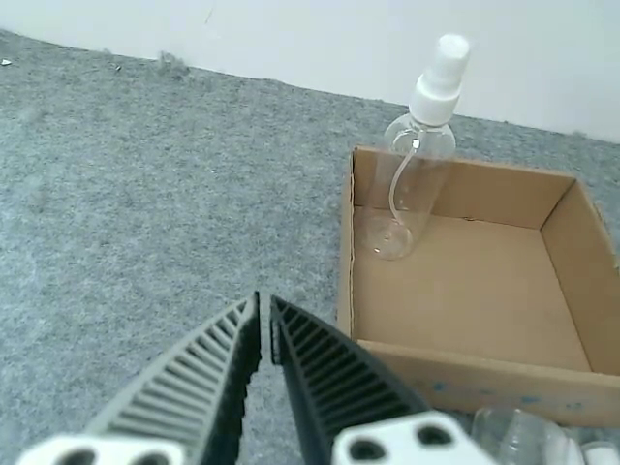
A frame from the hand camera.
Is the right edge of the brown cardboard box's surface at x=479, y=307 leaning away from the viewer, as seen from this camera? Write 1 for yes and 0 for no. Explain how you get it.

Normal (right, down, forward): (0.09, -0.66, -0.75)
Result: 1

